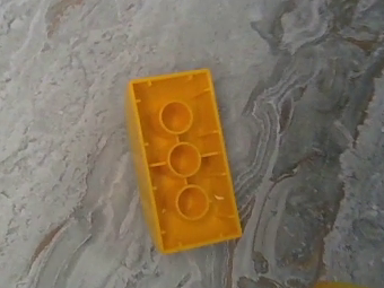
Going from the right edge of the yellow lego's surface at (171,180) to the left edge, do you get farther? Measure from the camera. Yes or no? no
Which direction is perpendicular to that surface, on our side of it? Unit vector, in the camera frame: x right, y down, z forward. (0.23, -0.07, -0.97)
